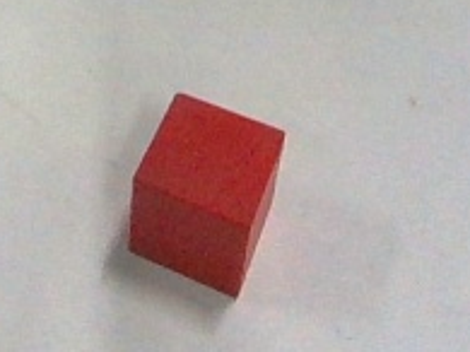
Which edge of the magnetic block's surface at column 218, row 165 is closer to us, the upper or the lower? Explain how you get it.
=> Normal (right, down, forward): [0.10, -0.59, -0.80]
Result: lower
